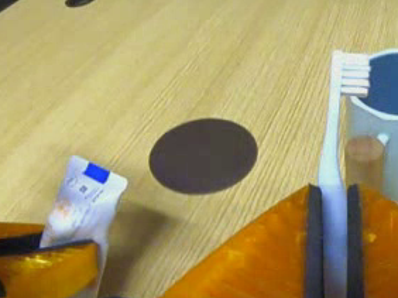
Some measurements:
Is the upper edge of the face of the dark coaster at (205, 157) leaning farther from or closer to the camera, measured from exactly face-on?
Farther

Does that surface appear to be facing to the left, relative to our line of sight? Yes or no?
Yes

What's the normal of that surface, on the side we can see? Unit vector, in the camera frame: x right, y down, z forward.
[-0.24, -0.61, -0.76]

